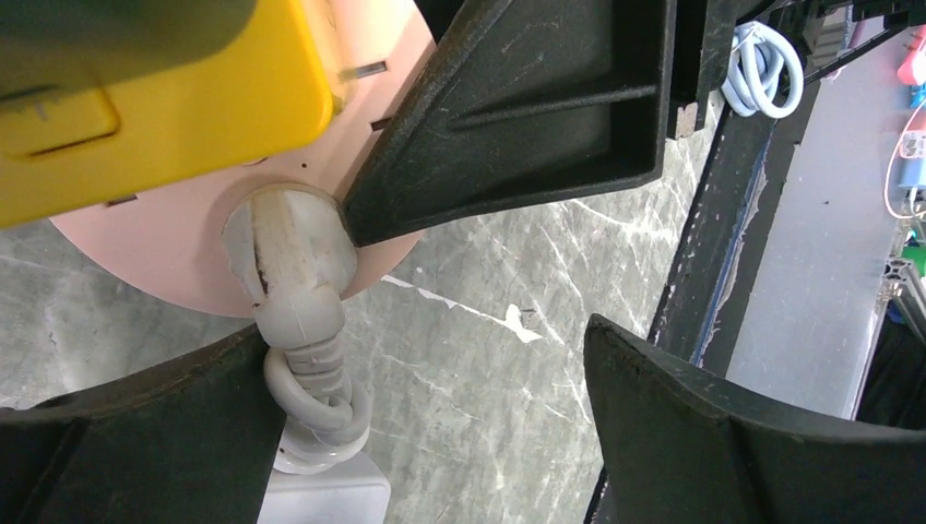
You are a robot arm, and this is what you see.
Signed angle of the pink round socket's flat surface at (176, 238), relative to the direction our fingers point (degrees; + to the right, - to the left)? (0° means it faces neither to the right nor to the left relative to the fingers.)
19
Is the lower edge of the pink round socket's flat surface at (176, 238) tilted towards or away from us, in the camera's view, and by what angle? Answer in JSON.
{"direction": "away", "degrees": 30}
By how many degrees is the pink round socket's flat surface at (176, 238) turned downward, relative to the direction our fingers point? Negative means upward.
-17
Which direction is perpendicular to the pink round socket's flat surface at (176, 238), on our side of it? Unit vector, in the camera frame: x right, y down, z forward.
(0.30, 0.53, -0.79)
